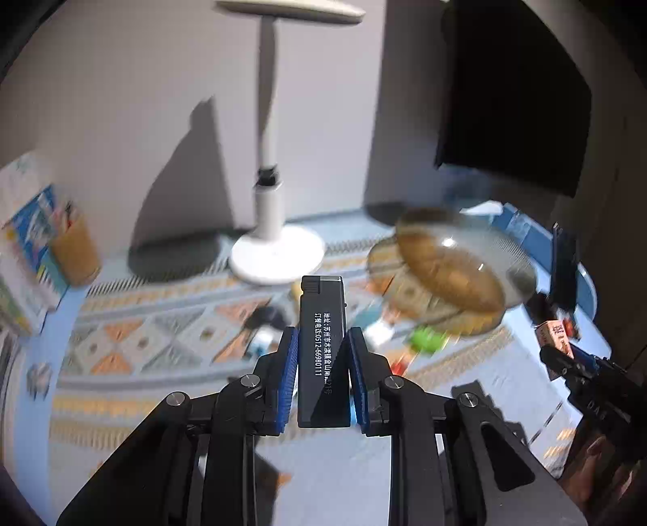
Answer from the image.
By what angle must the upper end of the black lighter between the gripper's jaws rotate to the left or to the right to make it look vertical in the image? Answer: Turn it 2 deg right
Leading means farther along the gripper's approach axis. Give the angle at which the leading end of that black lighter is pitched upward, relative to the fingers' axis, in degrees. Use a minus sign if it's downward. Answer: 41
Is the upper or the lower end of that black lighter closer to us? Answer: Lower
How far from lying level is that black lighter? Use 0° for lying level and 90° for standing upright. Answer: 17 deg
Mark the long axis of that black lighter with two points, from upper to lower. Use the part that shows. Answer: [320, 275] and [325, 428]
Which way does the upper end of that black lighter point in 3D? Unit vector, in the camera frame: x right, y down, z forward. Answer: x=-0.03, y=-0.82, z=0.57
